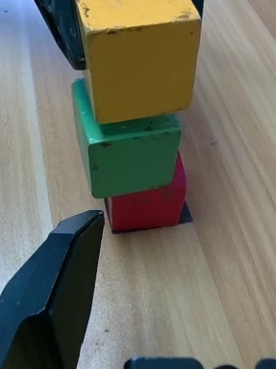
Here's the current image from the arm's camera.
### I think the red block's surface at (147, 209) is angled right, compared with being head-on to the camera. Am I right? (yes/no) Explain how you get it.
Normal (right, down, forward): (0.16, 0.77, -0.62)
Result: Yes

